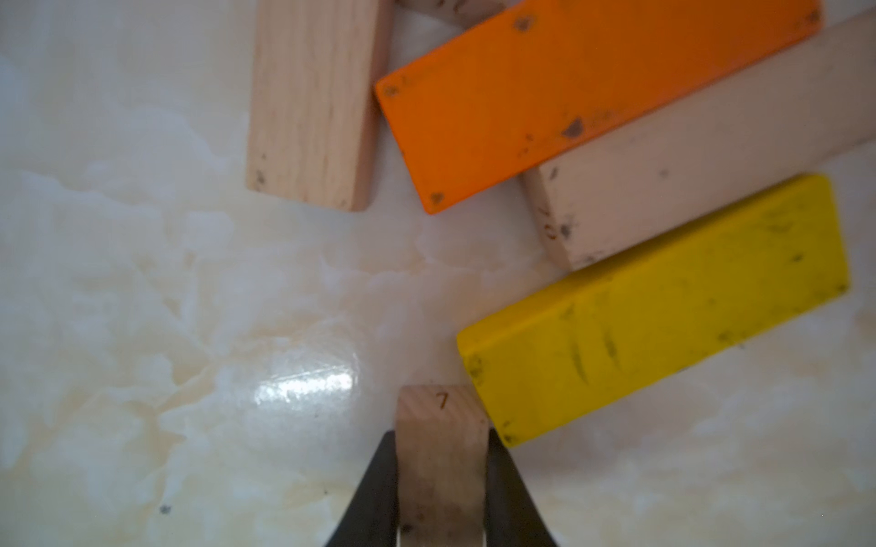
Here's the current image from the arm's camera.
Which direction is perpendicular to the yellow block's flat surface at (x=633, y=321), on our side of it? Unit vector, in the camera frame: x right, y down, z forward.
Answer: x=-0.01, y=0.20, z=-0.98
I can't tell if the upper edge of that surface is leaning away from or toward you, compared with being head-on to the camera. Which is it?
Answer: Toward.
